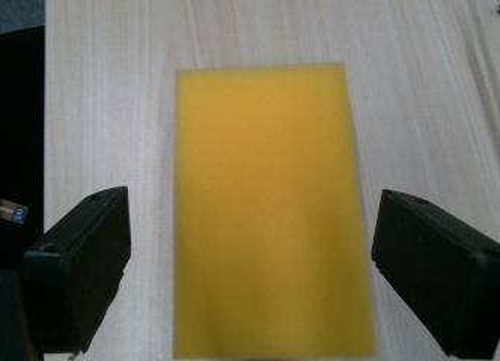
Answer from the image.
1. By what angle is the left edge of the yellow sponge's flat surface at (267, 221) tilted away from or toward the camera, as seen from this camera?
4° toward the camera
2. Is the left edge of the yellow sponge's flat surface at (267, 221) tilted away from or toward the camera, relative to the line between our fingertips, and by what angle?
5° away from the camera
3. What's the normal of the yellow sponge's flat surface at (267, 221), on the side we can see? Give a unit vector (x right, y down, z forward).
(0.02, -0.20, -0.98)
